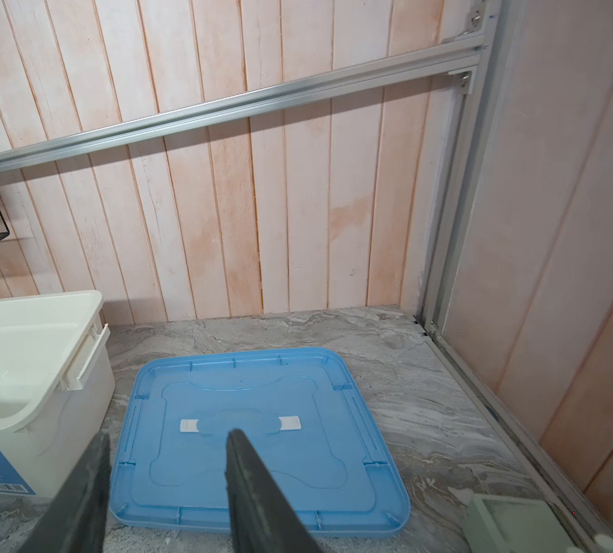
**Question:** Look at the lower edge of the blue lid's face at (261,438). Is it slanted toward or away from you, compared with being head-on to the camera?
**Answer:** Toward me.

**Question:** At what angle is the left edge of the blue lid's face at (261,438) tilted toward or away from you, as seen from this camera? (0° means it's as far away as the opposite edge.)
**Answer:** Away from me by 3 degrees.

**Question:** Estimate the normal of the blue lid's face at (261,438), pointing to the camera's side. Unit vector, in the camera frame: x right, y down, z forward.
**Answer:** (-0.01, -0.86, -0.52)

